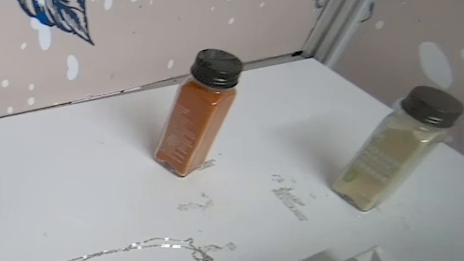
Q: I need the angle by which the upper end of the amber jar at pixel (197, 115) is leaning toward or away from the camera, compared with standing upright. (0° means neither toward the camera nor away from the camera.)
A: away from the camera by 3°
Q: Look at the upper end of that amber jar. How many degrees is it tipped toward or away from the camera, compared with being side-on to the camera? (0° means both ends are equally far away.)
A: toward the camera by 25°
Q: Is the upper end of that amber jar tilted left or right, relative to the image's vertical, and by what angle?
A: right by 23°
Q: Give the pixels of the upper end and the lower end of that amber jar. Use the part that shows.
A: (224, 51) and (173, 173)
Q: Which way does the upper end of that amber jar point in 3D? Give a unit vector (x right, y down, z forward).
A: (0.37, -0.83, -0.42)
